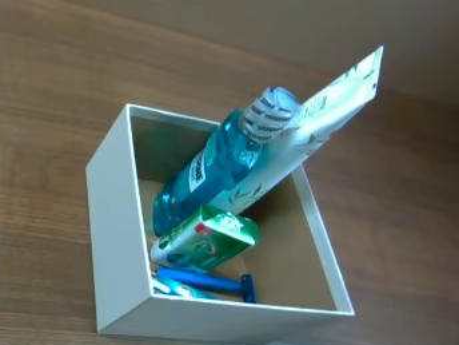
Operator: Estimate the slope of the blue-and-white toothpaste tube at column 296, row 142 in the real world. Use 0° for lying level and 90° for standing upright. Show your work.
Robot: Ends: right column 388, row 51; left column 223, row 215
Axis, left to right (right, down, forward): x=0.64, y=-0.73, z=-0.25
Up: x=0.57, y=-0.56, z=-0.61
Result: 67 degrees.
